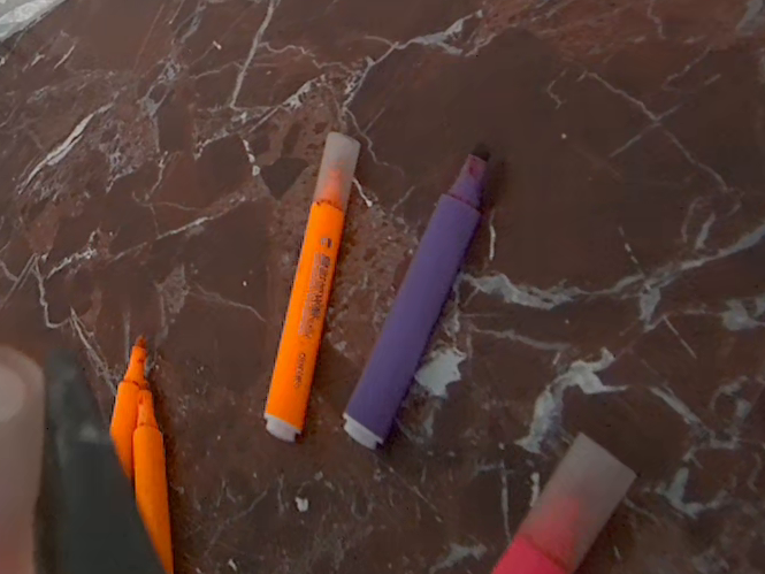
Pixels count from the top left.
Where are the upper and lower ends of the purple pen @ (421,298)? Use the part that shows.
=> (481,158) and (360,443)
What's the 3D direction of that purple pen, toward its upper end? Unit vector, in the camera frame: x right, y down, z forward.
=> [0.45, -0.89, 0.08]
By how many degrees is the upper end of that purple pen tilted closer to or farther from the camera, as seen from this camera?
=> farther by 5°
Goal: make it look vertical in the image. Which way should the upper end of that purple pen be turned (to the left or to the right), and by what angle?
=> turn it left by 23°
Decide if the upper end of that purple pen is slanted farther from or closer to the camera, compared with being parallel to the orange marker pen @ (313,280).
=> closer
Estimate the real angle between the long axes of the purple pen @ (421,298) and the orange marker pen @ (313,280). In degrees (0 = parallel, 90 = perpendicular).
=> 16°
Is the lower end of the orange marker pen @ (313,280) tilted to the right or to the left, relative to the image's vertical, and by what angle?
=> left by 12°
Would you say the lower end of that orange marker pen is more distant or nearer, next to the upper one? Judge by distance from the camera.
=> nearer
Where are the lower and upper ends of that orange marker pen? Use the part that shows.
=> (279,437) and (344,135)
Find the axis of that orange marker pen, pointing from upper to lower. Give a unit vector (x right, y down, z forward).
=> [-0.25, 0.93, -0.27]
